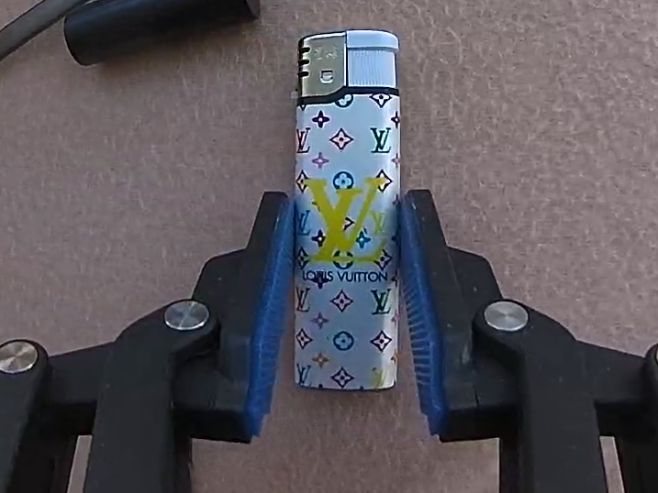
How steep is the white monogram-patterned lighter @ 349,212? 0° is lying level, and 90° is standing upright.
8 degrees.

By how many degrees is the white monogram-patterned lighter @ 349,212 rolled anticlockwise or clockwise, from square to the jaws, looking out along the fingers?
0 degrees.

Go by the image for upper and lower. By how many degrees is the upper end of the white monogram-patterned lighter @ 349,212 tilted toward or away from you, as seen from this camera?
Toward by 9 degrees.

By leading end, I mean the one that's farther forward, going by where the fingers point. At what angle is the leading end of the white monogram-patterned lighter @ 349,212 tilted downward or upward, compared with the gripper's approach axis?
Up by 68 degrees.

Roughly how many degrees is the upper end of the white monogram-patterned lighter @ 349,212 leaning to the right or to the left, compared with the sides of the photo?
0 degrees.

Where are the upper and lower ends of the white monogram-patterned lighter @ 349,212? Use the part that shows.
350,30 and 347,391

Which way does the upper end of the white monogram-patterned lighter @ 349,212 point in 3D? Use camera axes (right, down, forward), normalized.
[0.01, -0.98, -0.20]

